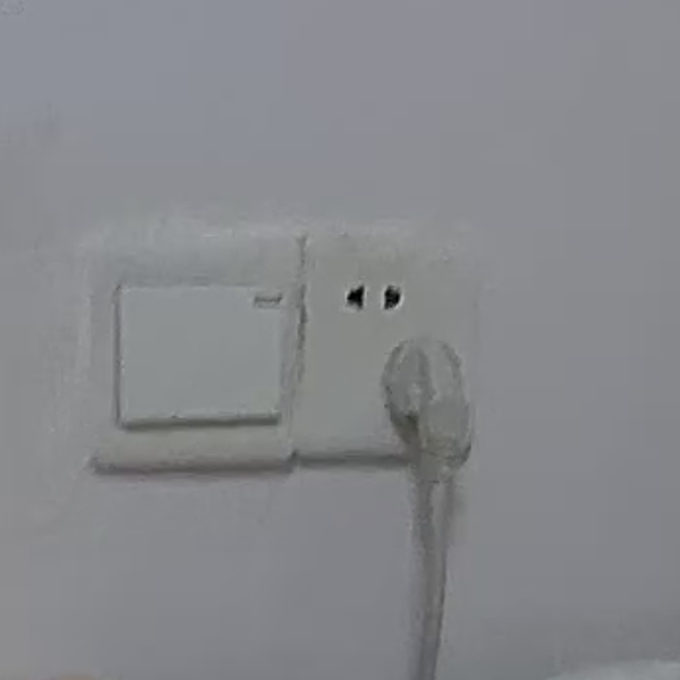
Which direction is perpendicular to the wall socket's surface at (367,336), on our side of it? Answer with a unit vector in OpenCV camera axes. [0.46, 0.17, -0.87]
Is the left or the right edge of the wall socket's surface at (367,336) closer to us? Left.
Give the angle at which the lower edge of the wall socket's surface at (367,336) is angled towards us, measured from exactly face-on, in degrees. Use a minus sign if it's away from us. -11
